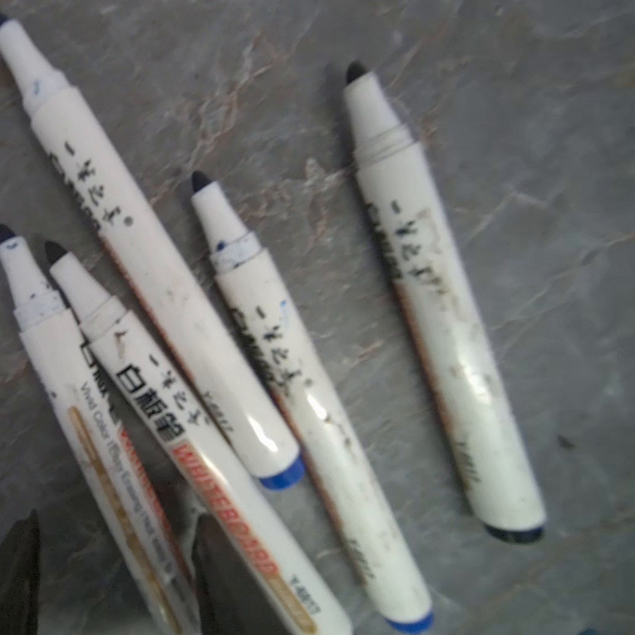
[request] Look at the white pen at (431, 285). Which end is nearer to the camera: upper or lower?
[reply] Upper
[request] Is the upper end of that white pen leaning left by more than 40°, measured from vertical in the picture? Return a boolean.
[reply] False
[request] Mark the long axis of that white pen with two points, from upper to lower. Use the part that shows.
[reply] (352, 63) and (521, 543)
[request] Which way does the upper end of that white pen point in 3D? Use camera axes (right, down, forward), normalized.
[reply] x=-0.33, y=-0.91, z=-0.24
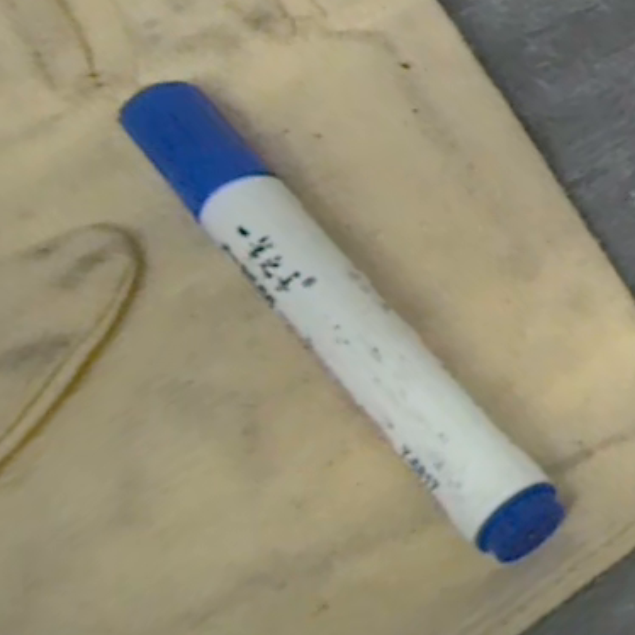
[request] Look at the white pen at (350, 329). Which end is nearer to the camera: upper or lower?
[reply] Lower
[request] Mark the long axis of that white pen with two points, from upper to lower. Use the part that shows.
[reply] (143, 90) and (539, 546)
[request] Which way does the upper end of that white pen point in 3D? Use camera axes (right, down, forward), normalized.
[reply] x=-0.47, y=-0.65, z=0.60
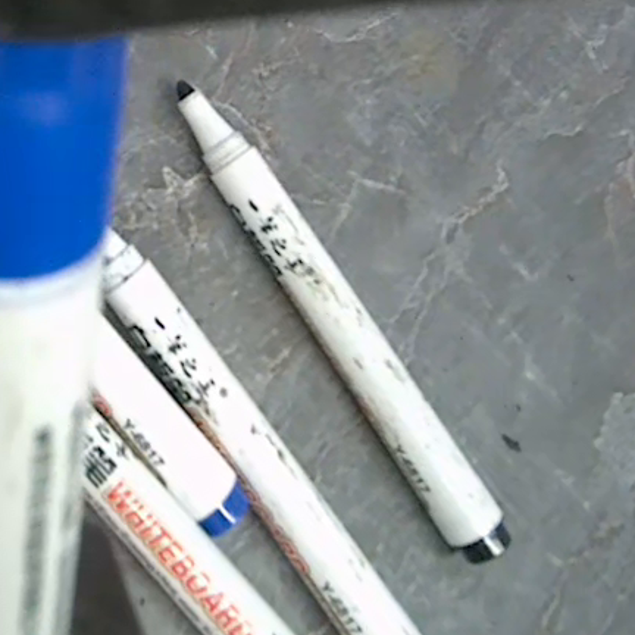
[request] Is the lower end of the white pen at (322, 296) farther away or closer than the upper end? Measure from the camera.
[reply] Farther away
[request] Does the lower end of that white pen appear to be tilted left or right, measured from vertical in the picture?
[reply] Right
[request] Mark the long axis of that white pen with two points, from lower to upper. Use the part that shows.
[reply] (495, 556) and (179, 81)
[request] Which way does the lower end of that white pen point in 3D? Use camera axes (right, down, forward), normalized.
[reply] x=0.55, y=0.82, z=0.16
